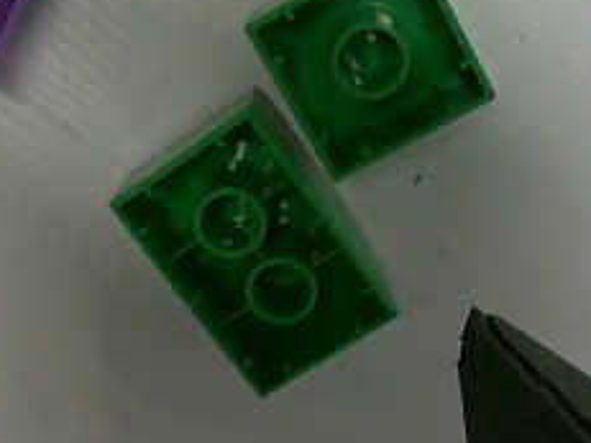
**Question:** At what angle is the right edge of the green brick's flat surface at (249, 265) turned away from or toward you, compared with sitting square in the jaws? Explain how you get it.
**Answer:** Normal (right, down, forward): (0.02, 0.31, -0.95)
Line between the fingertips: (1.00, 0.01, 0.04)
Result: 1° toward

